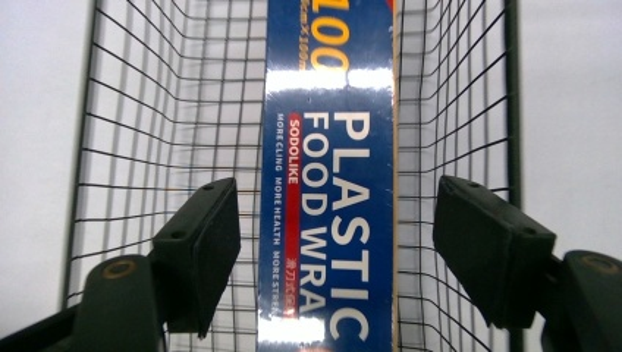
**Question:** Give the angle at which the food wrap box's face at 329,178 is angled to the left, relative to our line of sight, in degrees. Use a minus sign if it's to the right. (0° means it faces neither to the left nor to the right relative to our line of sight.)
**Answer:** 2

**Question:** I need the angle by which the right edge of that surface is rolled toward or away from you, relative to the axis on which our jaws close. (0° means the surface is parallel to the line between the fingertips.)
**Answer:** Toward me by 6 degrees

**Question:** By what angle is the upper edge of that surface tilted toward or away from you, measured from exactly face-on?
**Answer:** Away from me by 5 degrees

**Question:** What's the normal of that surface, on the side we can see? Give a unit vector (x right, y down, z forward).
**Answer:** x=-0.10, y=-0.09, z=-0.99

